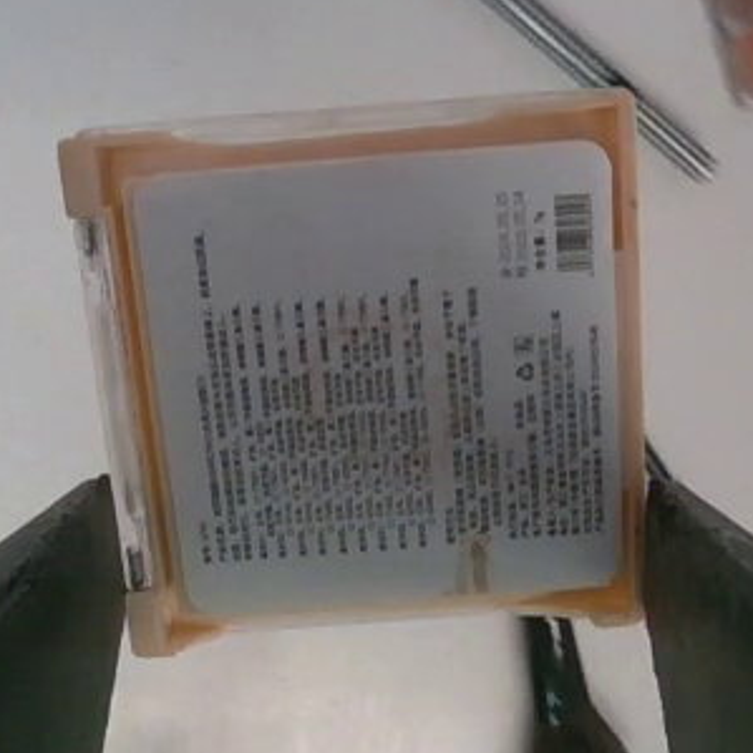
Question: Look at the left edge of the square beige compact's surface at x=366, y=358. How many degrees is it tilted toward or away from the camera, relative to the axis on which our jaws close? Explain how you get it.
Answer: Normal (right, down, forward): x=0.04, y=0.28, z=-0.96
Line between the fingertips: x=1.00, y=-0.01, z=-0.02
Result: 3° toward

